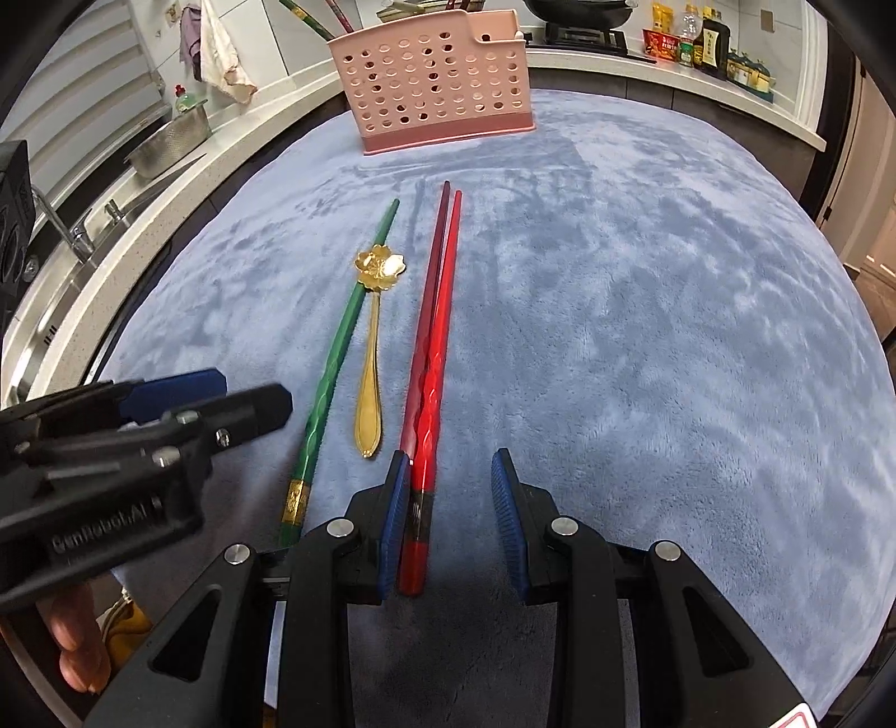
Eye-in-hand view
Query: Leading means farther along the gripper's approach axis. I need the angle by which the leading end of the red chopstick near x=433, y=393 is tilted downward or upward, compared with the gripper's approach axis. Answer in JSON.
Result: {"direction": "up", "degrees": 44}
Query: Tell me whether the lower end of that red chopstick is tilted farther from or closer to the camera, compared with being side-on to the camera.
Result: closer
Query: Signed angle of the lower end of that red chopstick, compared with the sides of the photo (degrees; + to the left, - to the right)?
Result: 7
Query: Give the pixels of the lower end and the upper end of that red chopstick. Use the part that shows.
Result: x=411, y=596 and x=458, y=190
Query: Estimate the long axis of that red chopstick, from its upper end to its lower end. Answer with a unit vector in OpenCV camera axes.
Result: [-0.08, 0.84, -0.54]
